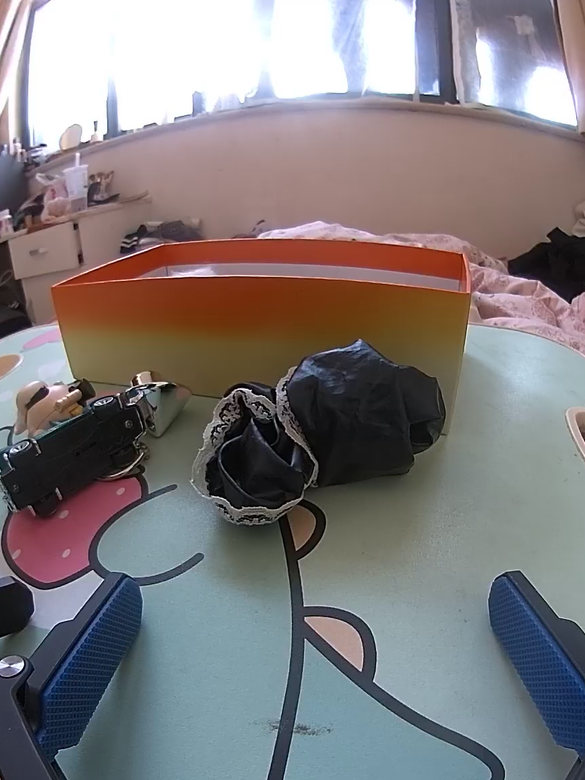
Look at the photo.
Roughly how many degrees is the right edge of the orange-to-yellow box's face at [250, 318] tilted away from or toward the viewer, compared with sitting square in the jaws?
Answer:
18° toward.
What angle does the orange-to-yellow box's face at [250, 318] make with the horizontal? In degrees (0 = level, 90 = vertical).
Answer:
86°.
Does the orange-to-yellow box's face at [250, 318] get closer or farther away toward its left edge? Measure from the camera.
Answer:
Farther away.
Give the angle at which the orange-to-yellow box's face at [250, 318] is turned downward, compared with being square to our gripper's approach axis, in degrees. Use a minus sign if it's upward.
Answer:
25
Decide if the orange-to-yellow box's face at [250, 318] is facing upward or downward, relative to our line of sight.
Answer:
Down.
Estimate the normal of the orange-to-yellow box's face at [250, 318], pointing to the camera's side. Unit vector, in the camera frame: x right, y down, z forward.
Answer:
x=-0.35, y=0.48, z=-0.80
